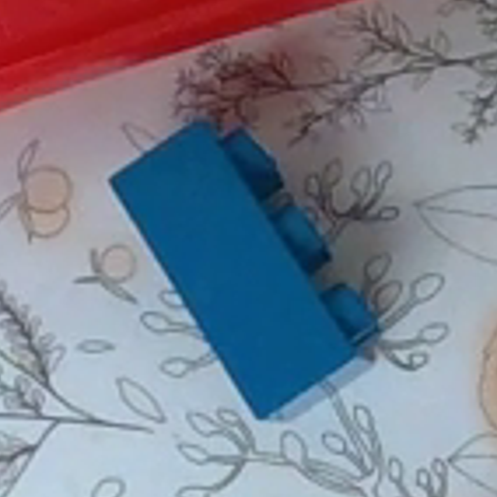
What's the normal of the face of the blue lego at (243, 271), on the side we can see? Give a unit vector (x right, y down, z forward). x=-0.17, y=-0.13, z=-0.98
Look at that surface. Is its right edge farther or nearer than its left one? nearer
